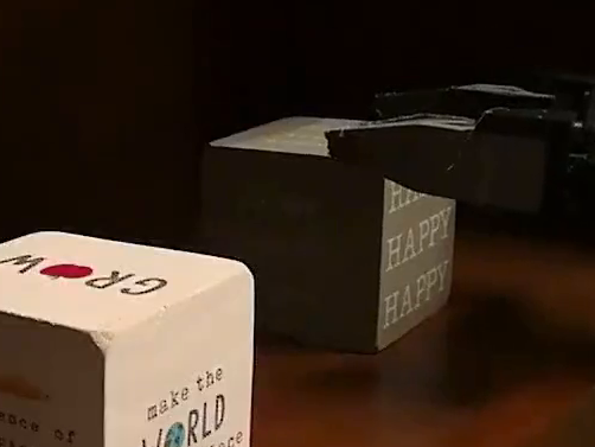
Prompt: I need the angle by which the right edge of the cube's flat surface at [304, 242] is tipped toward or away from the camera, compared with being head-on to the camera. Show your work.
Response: Normal (right, down, forward): (-0.46, 0.16, -0.88)
Result: Toward the camera by 27°

